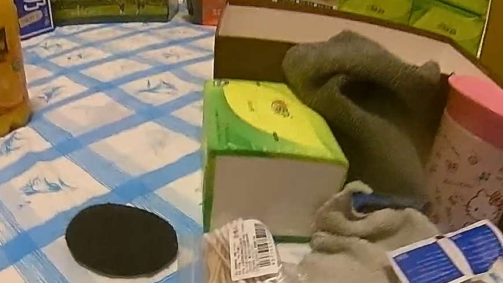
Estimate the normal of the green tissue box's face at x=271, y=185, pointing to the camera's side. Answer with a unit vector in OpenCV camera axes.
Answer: [0.10, 0.45, -0.89]
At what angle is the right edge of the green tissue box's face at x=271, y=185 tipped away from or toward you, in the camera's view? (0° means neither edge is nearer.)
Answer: 9° away from me
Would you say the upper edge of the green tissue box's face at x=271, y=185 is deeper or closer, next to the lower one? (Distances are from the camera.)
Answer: Closer
